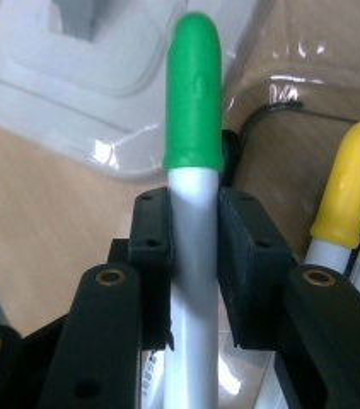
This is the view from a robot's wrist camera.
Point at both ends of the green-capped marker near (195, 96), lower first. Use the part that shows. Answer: (194, 171) and (197, 12)
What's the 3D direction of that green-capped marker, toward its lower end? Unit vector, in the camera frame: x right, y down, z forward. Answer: (-0.02, 1.00, -0.09)
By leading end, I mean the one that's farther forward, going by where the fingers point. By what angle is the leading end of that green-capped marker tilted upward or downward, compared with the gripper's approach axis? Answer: up by 67°
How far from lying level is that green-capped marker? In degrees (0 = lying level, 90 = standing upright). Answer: 3°
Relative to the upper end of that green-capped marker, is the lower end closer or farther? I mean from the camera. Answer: closer
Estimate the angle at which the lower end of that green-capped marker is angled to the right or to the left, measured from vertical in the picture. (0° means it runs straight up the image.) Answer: left by 1°
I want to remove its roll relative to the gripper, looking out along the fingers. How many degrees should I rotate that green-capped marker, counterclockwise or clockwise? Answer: turn it CCW by 1°
